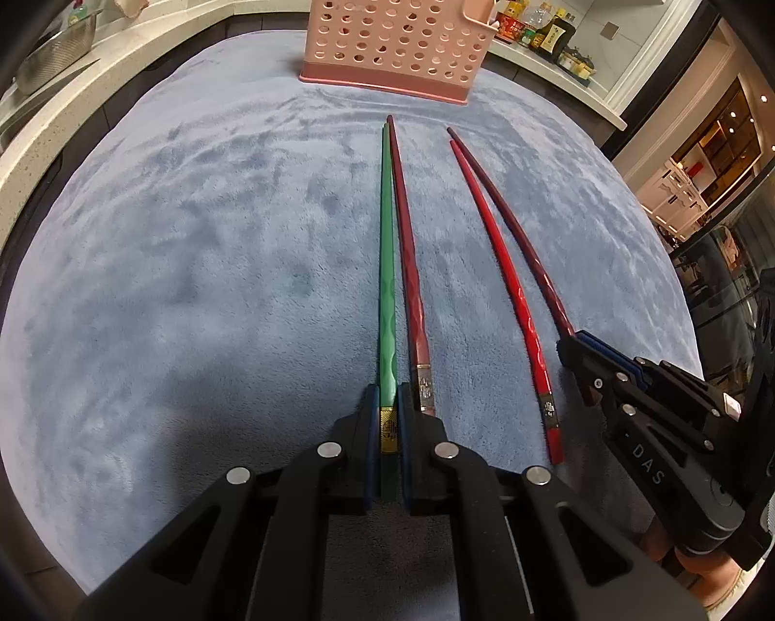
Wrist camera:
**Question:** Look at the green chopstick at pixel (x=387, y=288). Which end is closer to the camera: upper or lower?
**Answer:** lower

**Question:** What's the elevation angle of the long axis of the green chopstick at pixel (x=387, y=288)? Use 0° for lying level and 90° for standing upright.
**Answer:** 1 degree

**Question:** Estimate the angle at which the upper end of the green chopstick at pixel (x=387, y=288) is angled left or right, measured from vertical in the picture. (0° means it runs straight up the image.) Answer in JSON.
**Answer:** {"direction": "none", "degrees": 0}

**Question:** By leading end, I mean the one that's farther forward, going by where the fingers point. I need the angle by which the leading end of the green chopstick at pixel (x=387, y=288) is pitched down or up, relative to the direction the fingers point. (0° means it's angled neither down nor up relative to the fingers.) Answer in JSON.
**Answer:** {"direction": "up", "degrees": 50}

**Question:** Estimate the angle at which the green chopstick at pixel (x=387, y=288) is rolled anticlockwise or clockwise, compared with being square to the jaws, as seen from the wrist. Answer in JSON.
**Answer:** {"direction": "none", "degrees": 0}

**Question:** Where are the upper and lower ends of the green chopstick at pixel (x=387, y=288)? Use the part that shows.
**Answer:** (x=386, y=124) and (x=388, y=453)

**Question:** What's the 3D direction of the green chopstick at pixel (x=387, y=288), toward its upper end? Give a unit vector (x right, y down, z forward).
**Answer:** (0.00, -0.90, 0.43)

